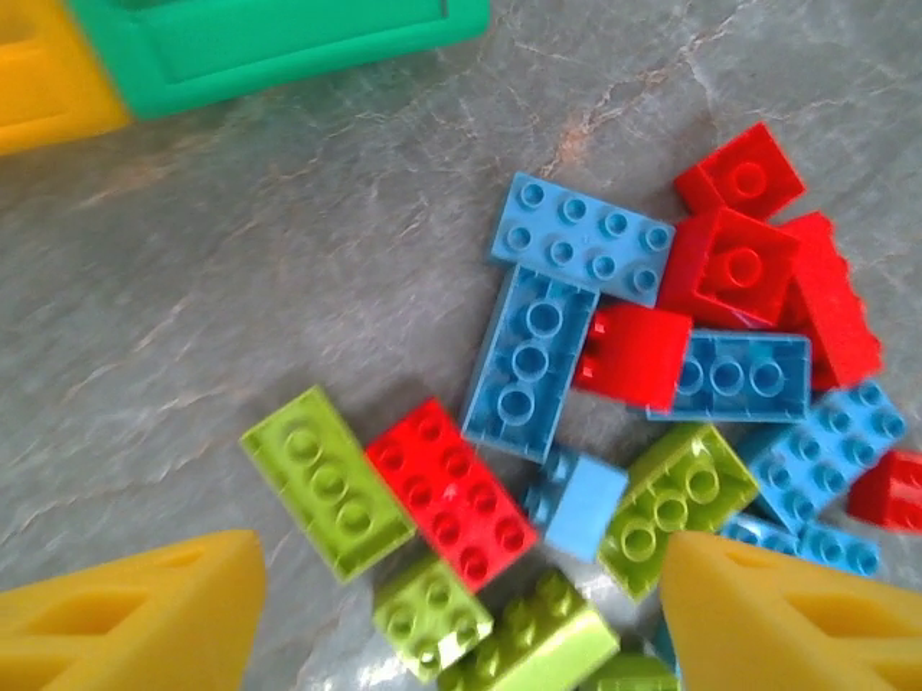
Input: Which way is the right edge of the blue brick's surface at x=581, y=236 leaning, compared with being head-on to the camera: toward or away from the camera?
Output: away from the camera
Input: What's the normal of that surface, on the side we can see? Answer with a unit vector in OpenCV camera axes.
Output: (0.12, 0.00, -0.99)
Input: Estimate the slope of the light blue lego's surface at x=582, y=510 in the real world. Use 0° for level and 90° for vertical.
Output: 1 degree
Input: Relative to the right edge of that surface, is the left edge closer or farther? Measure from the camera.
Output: closer
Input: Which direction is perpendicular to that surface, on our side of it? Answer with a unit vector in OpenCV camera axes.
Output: (0.11, -0.02, -0.99)
